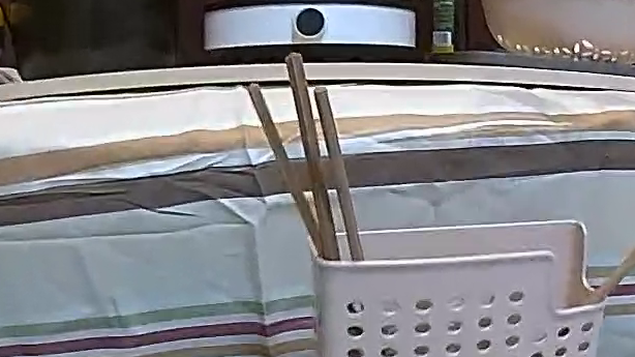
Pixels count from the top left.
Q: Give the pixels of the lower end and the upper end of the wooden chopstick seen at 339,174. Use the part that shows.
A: 358,261 and 320,88
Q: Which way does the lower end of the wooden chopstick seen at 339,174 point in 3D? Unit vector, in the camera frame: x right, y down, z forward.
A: x=0.22, y=0.92, z=0.32
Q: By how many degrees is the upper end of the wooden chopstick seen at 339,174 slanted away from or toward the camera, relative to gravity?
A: toward the camera by 9°
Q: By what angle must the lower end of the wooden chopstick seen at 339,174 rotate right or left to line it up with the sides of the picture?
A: turn it left by 13°
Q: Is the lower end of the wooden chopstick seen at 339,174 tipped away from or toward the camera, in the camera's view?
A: away from the camera
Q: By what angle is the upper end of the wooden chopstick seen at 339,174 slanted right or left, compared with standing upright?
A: left by 11°
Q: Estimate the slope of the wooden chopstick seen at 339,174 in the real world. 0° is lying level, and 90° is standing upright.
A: 76°
